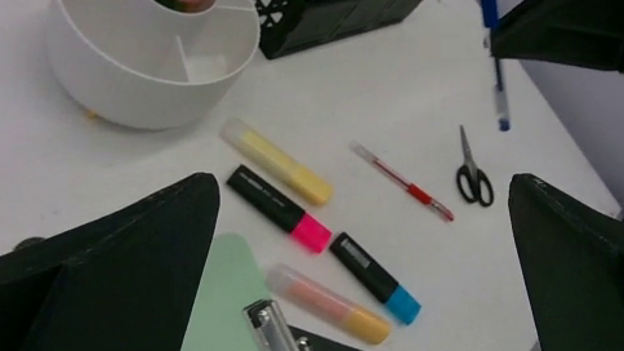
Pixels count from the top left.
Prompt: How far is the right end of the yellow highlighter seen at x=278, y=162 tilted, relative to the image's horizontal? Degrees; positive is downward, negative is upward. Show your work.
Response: Ends: right x=329, y=199; left x=224, y=124
Result: 35

